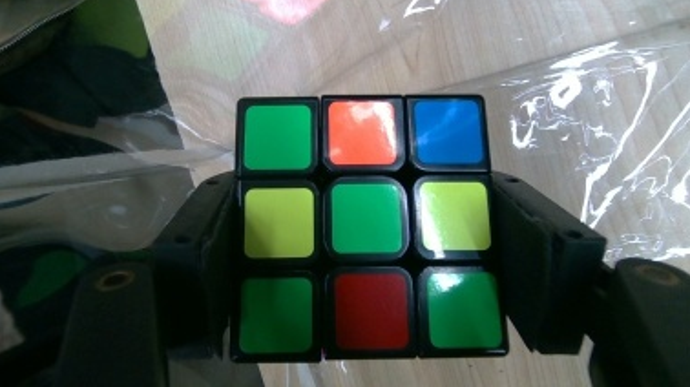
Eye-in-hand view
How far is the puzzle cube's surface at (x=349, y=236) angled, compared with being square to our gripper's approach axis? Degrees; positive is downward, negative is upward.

-34

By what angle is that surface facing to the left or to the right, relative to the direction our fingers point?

To the left by 1°

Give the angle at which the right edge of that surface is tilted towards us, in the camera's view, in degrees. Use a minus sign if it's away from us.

-3

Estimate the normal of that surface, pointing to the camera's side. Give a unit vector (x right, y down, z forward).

(0.04, -0.21, -0.98)

